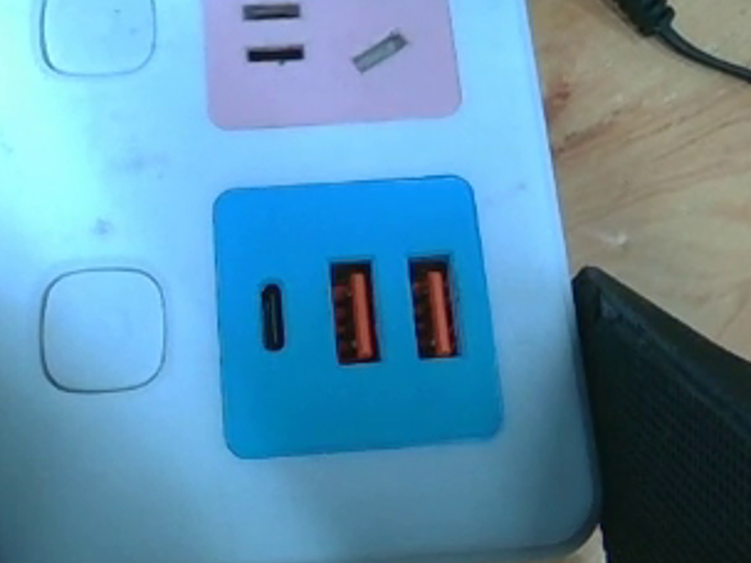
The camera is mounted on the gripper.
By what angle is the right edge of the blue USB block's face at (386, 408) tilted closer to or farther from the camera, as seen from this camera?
farther by 7 degrees

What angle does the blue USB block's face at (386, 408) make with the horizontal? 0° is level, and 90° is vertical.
1 degree

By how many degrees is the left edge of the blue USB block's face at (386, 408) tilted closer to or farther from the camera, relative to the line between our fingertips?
closer by 2 degrees

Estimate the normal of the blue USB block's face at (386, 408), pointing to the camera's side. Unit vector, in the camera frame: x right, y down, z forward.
(0.11, -0.23, -0.97)

